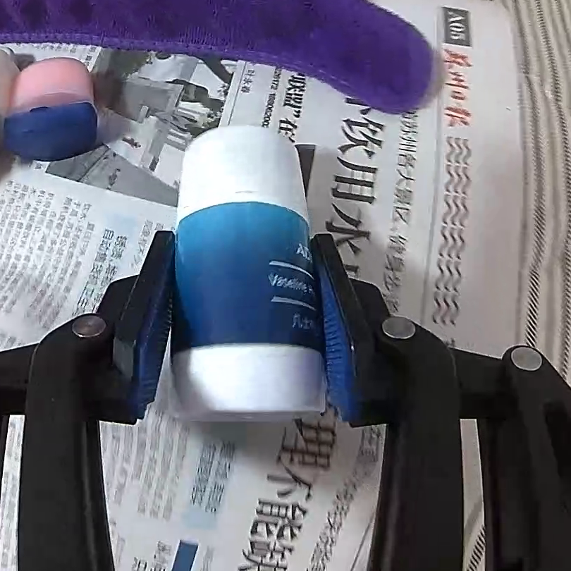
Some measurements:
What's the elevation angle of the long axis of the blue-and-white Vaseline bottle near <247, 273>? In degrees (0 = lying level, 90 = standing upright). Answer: 11°
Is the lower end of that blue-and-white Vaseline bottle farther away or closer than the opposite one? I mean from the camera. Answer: closer
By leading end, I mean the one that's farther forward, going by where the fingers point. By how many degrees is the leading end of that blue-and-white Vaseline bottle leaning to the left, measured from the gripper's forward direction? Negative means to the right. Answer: 2
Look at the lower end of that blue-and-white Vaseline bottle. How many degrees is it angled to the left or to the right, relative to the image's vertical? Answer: to the right by 2°
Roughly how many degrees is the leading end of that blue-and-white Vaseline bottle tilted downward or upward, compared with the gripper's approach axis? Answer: upward by 36°
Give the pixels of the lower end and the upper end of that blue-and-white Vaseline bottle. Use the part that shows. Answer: <251, 419> and <243, 126>
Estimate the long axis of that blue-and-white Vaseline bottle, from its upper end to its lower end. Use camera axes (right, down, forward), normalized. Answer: (0.07, 0.95, -0.32)
